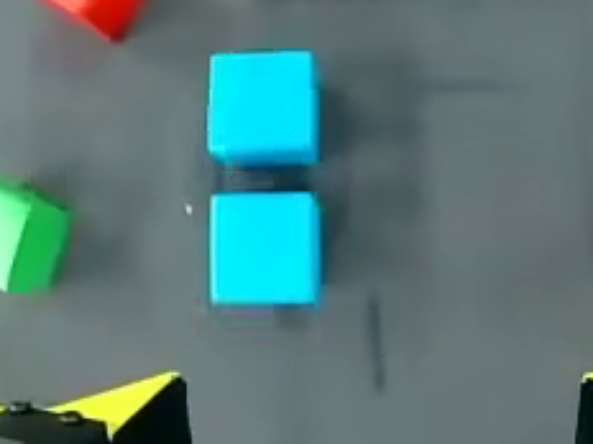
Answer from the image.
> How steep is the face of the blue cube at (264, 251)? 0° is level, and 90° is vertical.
1 deg
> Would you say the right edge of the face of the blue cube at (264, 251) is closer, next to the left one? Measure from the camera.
yes
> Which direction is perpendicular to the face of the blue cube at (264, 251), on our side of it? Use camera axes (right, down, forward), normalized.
(-0.11, -0.03, -0.99)
